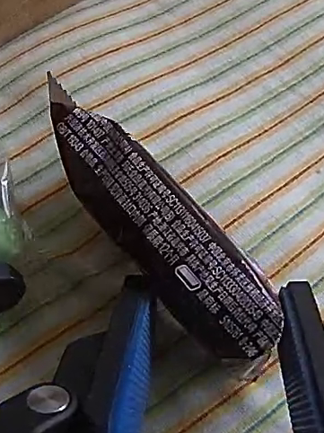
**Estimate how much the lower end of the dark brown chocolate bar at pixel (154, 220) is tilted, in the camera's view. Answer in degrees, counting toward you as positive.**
26

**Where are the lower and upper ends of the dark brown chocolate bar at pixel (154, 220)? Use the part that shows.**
(271, 355) and (41, 81)

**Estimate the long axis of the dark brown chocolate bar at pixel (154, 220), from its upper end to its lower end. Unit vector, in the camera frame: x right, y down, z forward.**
[0.60, 0.70, -0.39]

